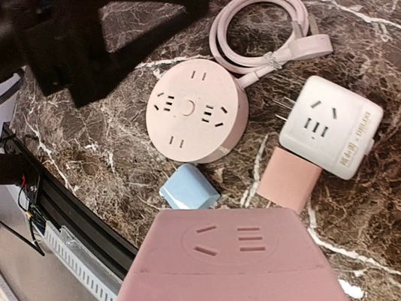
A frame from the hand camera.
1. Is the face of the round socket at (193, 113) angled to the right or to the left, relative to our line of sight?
Left
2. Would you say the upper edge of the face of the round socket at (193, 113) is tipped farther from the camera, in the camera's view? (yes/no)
Yes
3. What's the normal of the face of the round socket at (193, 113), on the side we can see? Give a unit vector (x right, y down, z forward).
x=-0.47, y=-0.08, z=-0.88
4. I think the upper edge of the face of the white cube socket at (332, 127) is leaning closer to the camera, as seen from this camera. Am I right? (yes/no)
No
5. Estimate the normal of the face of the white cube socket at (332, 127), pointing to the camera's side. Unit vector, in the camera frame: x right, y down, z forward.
x=-0.49, y=-0.10, z=-0.87
